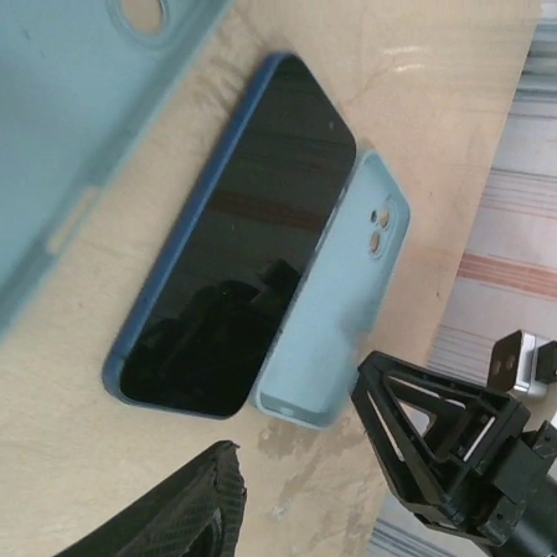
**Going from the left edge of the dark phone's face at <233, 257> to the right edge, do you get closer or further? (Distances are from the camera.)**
Further.

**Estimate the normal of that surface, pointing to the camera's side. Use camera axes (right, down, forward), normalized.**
(0.75, 0.23, -0.62)

